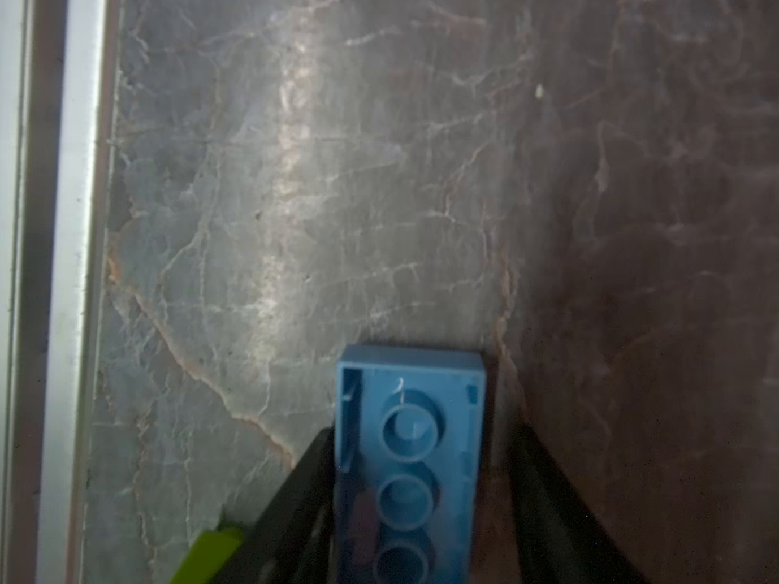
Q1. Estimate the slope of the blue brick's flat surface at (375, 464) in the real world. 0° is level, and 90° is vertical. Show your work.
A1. Normal (right, down, forward): (-0.10, 0.18, -0.98)
Up: (-0.09, 0.26, -0.96)
Result: 5 deg

